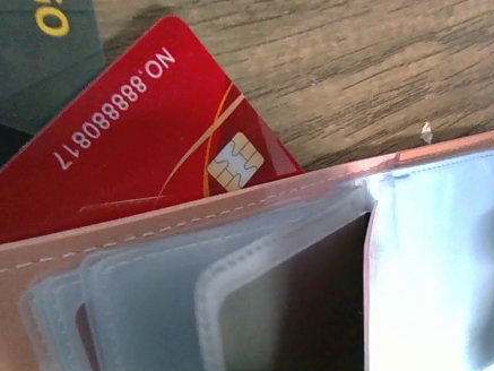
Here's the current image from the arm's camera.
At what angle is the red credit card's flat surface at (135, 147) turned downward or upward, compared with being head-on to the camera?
1 degree downward
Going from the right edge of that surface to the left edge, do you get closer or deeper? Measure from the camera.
Closer
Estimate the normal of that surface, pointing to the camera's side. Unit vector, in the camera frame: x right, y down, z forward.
x=0.46, y=0.09, z=-0.88
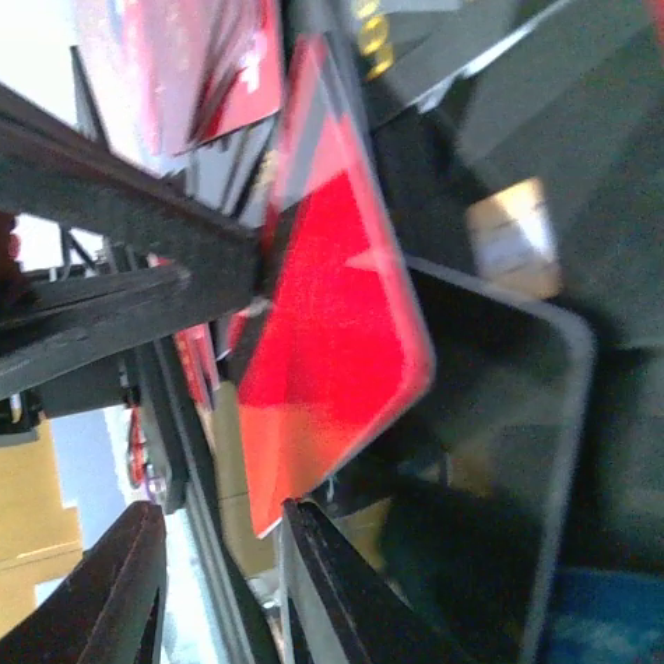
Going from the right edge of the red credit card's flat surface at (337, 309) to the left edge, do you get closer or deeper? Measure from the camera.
Deeper
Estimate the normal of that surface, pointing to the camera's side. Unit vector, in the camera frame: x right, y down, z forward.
x=-0.91, y=0.12, z=-0.39
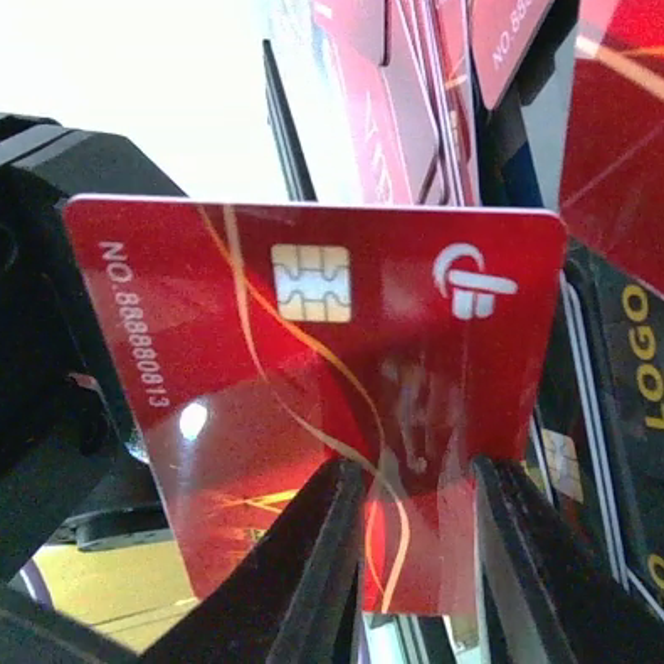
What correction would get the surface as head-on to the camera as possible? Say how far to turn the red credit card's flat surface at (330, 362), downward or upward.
Turn it 42 degrees upward
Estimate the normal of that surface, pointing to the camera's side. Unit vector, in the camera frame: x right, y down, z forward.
x=-0.19, y=0.63, z=-0.76
